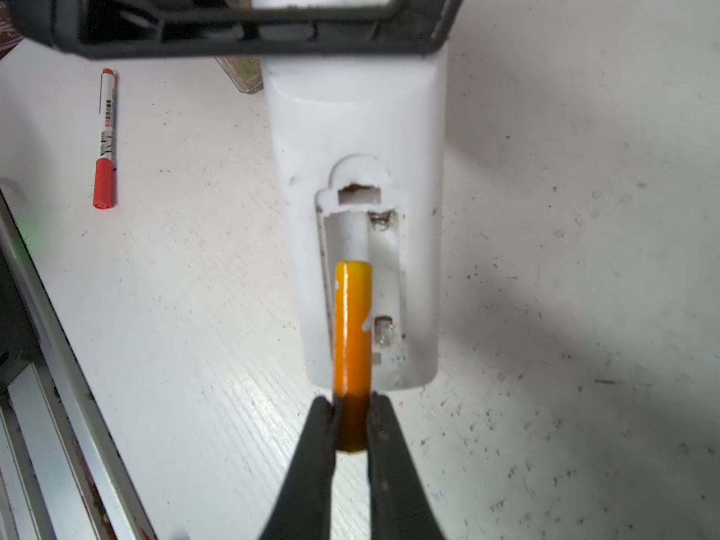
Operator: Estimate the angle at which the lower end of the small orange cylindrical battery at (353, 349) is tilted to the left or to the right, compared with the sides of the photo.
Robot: to the right by 1 degree
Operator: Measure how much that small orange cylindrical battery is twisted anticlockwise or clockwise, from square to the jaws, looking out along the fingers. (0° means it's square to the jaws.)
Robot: 0 degrees
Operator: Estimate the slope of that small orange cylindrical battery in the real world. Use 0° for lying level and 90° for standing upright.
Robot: 12 degrees
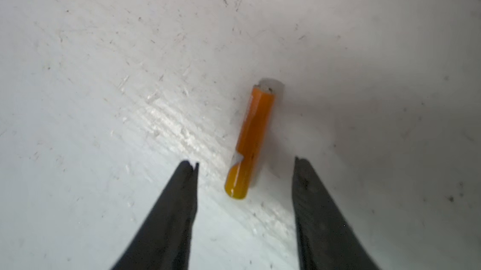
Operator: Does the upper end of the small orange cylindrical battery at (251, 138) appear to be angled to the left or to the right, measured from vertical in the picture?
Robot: to the right
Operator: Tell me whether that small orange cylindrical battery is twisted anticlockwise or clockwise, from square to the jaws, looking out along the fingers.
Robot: clockwise
